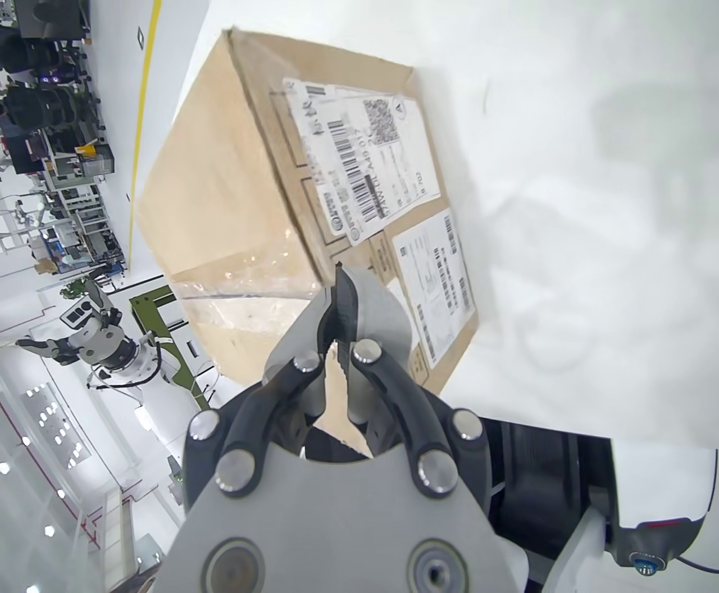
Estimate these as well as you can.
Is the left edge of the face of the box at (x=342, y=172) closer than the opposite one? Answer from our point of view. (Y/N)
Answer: Y
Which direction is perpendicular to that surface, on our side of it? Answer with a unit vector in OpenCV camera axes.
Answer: x=0.68, y=0.01, z=-0.73
